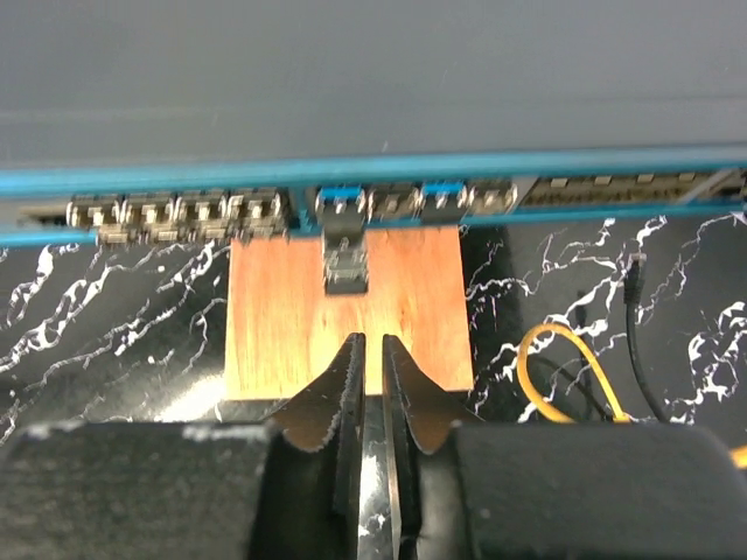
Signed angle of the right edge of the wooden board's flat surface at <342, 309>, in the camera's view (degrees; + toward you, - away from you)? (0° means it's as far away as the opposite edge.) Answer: 6
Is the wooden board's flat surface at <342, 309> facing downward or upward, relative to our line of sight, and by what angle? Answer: 13 deg up
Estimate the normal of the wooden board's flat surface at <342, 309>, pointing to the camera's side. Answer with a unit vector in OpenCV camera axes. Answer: [-0.04, -0.28, -0.96]
